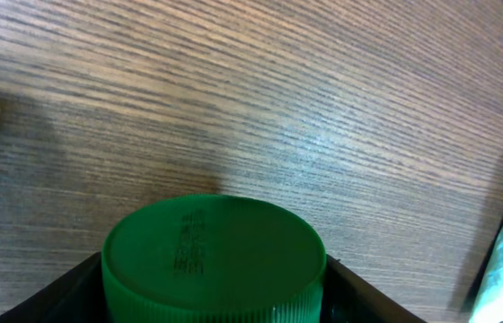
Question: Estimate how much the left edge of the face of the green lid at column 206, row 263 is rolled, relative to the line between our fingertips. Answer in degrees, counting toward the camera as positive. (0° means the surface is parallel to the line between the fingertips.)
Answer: 1

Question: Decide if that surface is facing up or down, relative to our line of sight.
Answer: up

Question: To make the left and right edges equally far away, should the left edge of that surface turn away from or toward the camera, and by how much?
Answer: turn it away from the camera by 1°

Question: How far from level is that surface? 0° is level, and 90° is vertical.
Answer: 84°

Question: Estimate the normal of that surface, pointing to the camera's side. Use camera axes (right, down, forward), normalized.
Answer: [0.07, -0.93, -0.36]

